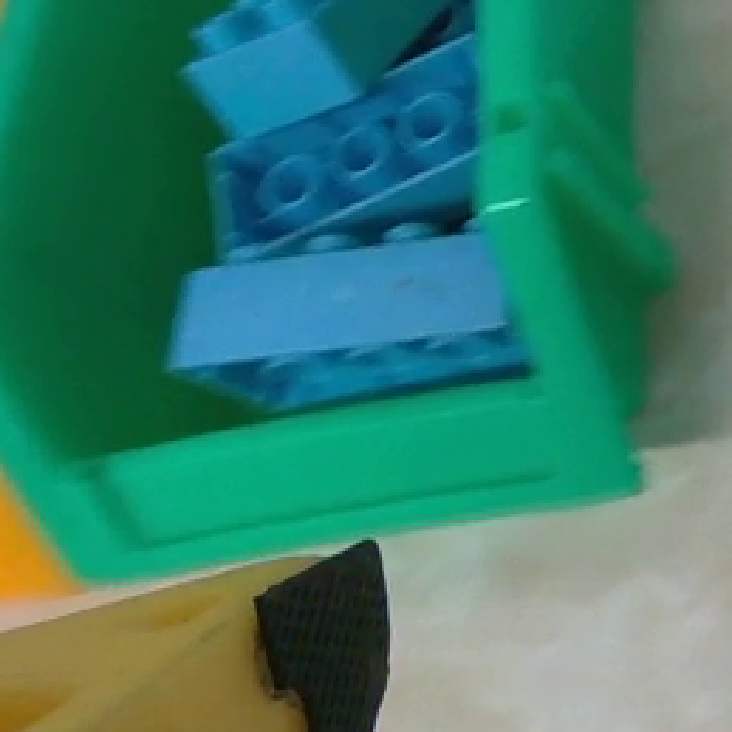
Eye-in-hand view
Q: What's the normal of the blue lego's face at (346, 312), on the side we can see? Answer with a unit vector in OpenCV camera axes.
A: (-0.49, -0.25, -0.83)
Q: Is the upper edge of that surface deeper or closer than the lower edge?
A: deeper
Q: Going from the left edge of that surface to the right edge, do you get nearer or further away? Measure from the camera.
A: nearer
